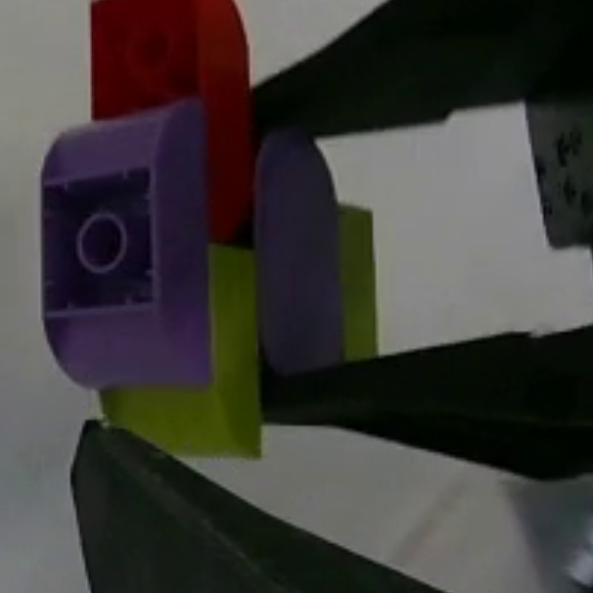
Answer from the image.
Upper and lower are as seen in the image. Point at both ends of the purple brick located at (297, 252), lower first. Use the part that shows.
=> (304, 371) and (289, 132)
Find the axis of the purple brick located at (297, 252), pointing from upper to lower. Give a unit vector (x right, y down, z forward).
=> x=0.06, y=0.99, z=-0.08
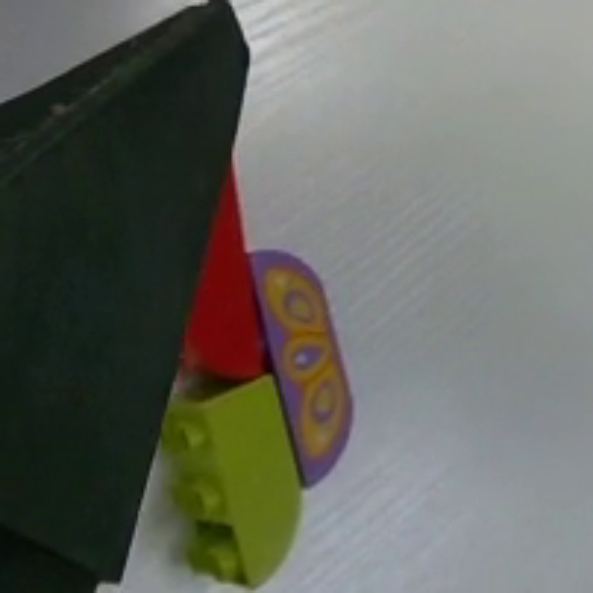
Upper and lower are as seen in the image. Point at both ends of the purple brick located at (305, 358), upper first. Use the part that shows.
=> (276, 246) and (336, 476)
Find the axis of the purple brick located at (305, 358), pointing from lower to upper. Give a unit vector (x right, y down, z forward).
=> x=-0.29, y=-0.95, z=-0.09
